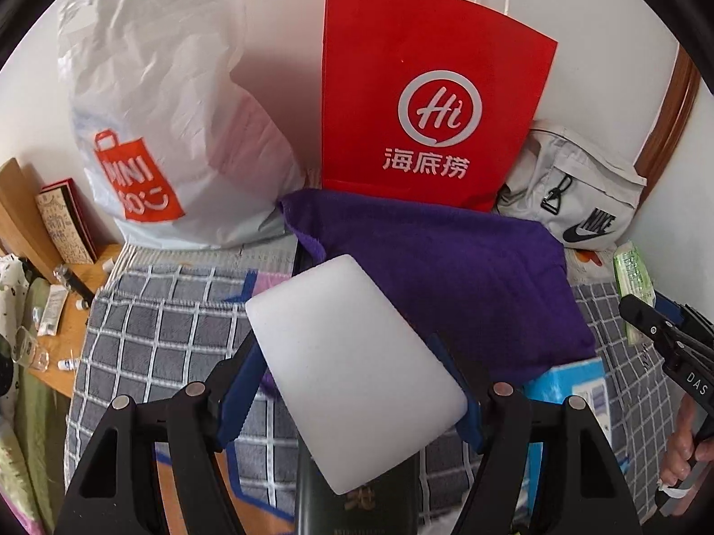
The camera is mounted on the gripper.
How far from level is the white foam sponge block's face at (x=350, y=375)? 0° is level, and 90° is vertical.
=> 5°
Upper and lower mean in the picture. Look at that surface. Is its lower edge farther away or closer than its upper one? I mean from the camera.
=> Closer
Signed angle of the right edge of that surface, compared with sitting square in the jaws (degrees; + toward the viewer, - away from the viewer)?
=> 1
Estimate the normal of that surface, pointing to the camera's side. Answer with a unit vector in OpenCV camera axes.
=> (0.03, -0.58, -0.82)
